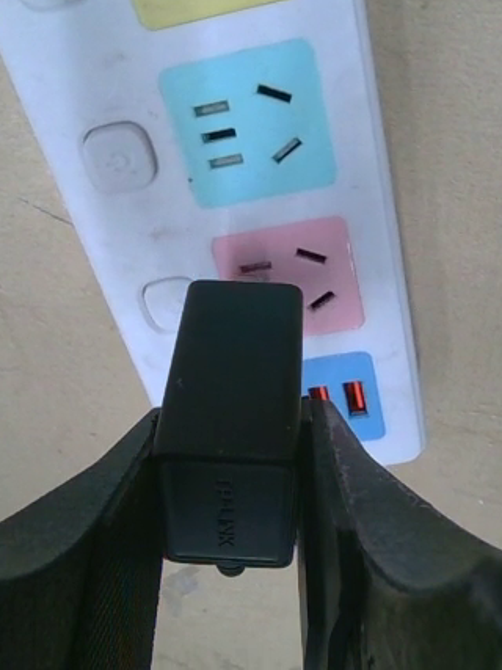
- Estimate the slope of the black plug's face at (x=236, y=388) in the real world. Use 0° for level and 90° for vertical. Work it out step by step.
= Normal (right, down, forward): (0.00, -0.74, -0.67)
Up: (-0.07, 0.61, -0.79)
Result: 85 degrees
